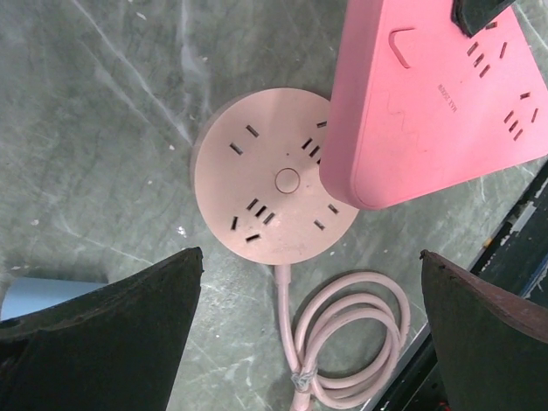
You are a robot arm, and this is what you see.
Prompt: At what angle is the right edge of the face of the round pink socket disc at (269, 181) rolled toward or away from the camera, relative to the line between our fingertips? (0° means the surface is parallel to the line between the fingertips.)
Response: 23° away

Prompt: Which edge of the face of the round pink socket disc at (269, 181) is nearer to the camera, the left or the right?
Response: Left

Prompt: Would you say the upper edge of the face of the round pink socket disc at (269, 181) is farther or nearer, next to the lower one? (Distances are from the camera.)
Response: Nearer

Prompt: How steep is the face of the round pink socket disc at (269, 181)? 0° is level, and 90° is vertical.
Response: 1°

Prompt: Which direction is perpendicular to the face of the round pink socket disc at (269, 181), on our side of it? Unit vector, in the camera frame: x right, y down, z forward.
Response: x=0.27, y=0.23, z=-0.94

